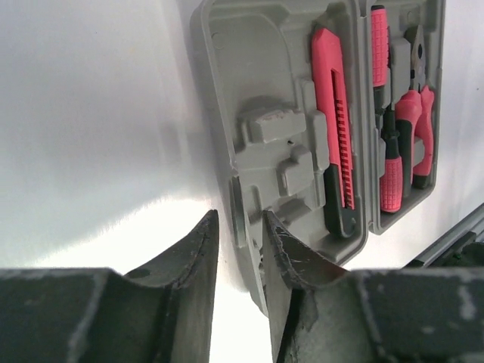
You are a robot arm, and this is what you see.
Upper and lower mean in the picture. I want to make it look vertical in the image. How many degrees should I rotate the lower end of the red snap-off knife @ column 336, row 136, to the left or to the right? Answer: Turn it left by 5 degrees
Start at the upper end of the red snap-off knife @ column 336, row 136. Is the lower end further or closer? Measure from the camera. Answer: Further
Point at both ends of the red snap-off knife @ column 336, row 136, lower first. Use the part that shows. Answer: column 345, row 237 and column 325, row 27
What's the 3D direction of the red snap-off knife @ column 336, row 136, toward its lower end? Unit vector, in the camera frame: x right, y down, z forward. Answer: x=0.20, y=0.92, z=0.34
